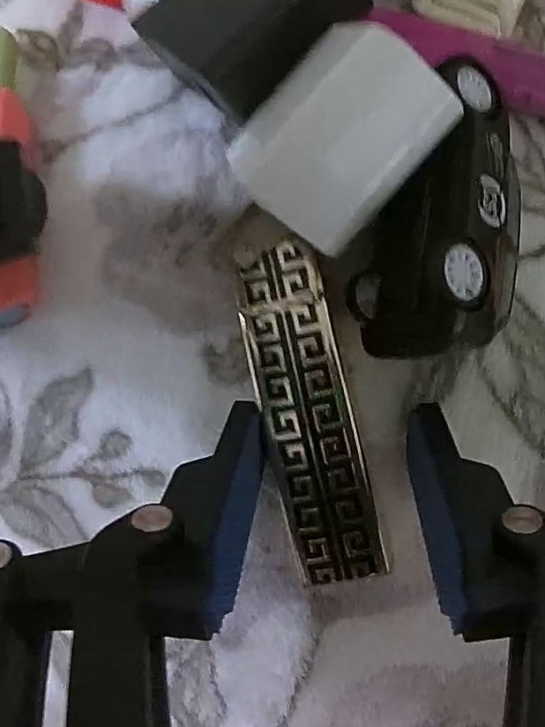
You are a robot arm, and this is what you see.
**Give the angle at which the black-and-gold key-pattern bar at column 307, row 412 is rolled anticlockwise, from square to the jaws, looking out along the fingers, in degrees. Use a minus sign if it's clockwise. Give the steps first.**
Ends: upper column 275, row 240; lower column 341, row 583
Axis, lower to upper (right, down, forward): (-0.17, -0.98, 0.07)
Fingers: (0.10, -0.41, 0.91)
Result: 12

